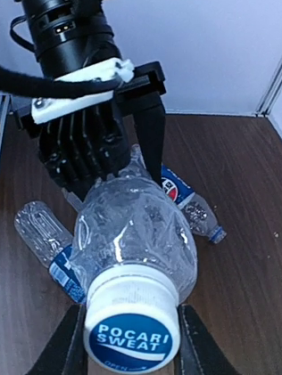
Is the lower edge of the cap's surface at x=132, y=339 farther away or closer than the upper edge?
farther away
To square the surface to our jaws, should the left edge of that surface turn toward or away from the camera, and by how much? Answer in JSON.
{"turn": "toward", "degrees": 2}
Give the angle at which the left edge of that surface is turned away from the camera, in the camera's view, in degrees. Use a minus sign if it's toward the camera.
2
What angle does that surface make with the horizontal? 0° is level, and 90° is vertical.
45°
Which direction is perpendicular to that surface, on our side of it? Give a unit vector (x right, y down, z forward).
x=0.01, y=0.13, z=-0.99
